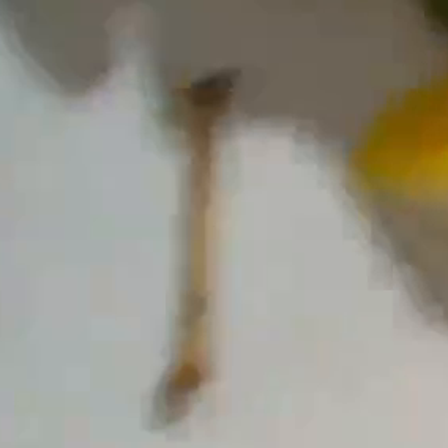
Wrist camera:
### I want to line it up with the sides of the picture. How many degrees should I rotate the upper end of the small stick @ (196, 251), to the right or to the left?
turn it left by 3 deg

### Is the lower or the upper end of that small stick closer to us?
lower

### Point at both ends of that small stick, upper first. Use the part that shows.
(208, 70) and (191, 428)

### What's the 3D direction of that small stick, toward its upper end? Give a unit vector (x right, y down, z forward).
[0.06, -0.89, 0.45]

